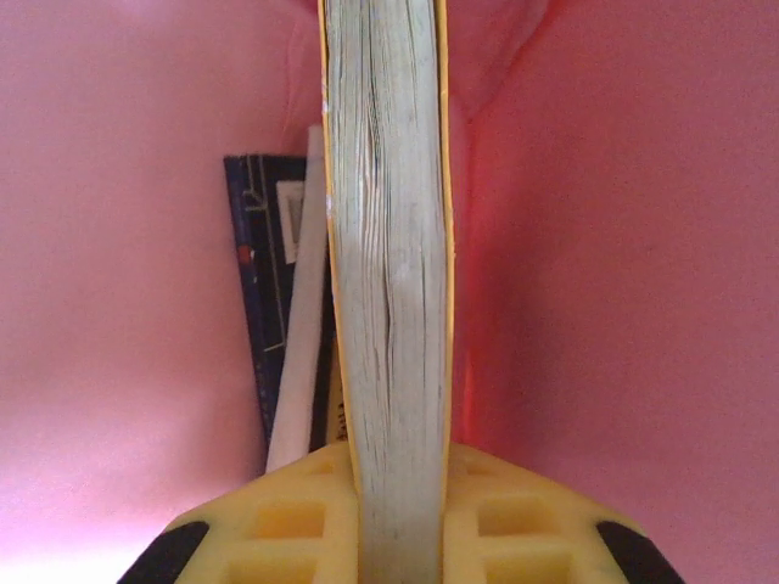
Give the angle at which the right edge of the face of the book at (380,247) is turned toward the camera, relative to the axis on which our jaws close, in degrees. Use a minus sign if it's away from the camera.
-1
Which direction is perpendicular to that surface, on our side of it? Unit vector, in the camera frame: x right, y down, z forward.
x=0.01, y=0.05, z=-1.00
